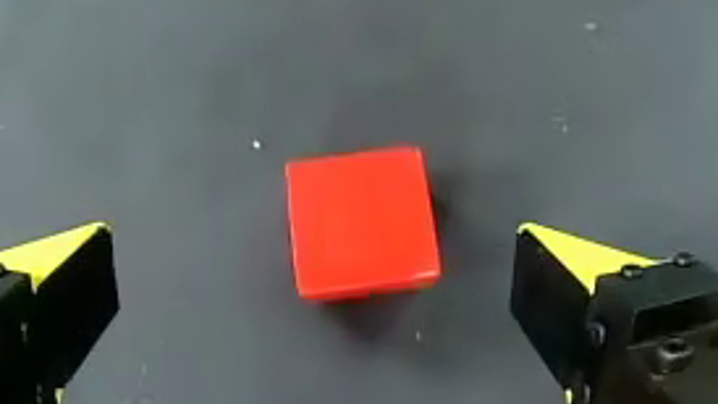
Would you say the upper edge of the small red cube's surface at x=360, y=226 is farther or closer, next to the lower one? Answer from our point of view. farther
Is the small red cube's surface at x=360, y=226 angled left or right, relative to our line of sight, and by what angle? right by 1 deg
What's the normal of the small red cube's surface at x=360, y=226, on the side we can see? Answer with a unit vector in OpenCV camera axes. (0.02, -0.21, -0.98)
